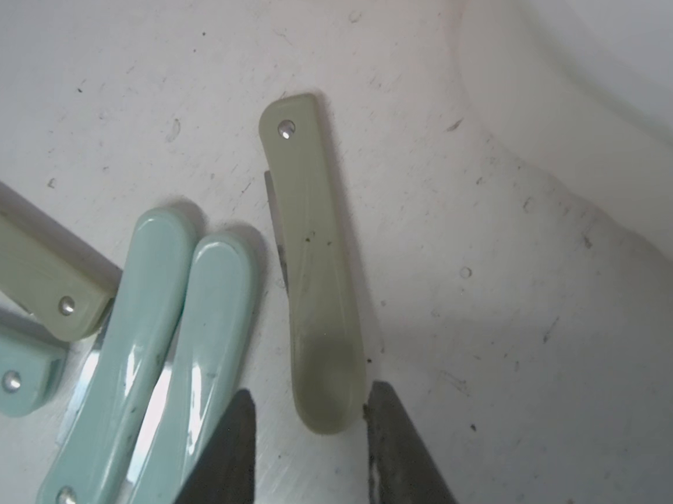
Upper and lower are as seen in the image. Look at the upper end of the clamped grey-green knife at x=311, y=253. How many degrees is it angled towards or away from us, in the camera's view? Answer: Away by 5°.
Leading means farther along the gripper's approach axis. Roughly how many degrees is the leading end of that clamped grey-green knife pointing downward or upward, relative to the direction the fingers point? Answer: Up by 49°.
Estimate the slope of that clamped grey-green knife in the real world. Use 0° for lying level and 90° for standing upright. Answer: 3°.
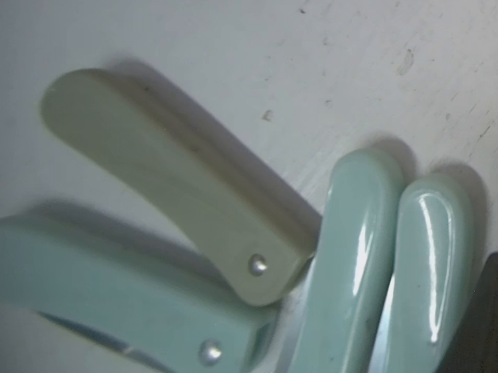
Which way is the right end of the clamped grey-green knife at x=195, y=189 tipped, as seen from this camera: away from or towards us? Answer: Towards.
